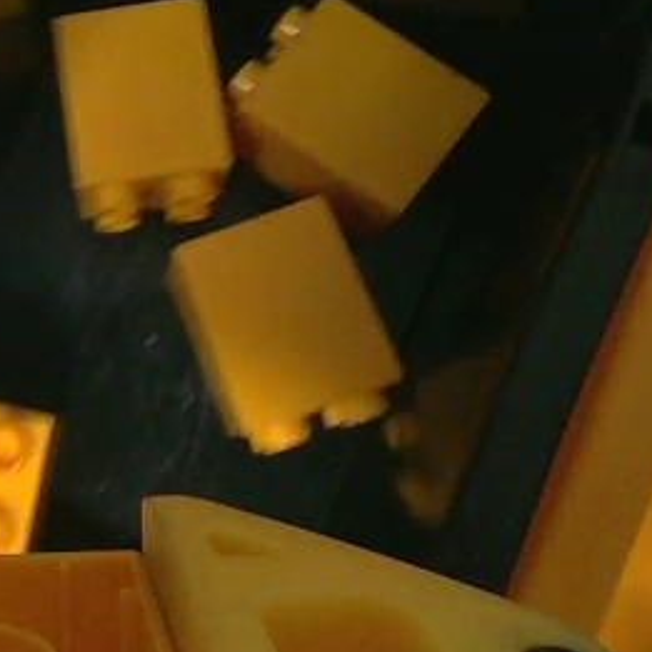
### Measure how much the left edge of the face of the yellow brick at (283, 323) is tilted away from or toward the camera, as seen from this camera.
Toward the camera by 7 deg

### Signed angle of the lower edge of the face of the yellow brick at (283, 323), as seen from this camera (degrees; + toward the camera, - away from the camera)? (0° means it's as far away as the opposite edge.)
4

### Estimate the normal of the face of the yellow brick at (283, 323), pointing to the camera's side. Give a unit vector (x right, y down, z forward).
(0.16, -0.07, -0.98)

